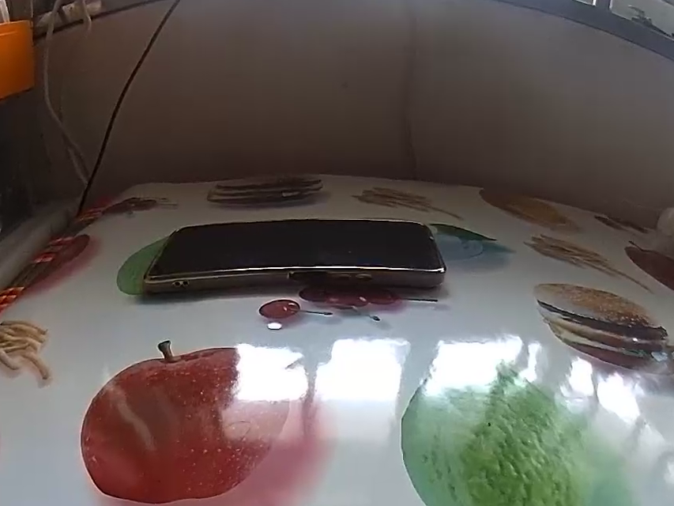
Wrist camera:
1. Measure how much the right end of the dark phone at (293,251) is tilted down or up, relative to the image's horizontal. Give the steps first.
Ends: right (445,256); left (141,263)
Result: 1 degree up.
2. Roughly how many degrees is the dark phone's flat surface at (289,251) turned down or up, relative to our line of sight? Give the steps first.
Normal (right, down, forward): x=0.01, y=-0.89, z=-0.45
Result: 64 degrees up.
